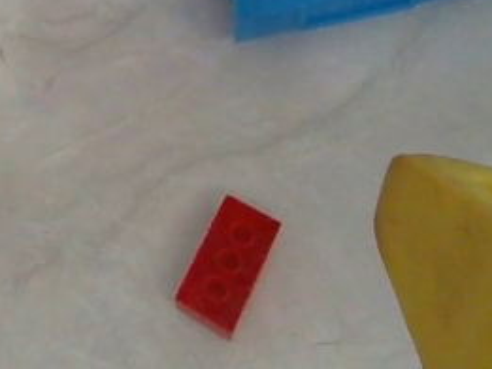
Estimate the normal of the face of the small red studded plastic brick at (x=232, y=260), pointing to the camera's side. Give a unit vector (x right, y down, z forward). x=0.04, y=-0.28, z=-0.96
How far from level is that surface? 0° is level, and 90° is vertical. 4°.
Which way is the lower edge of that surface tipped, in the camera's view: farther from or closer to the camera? Closer to the camera.
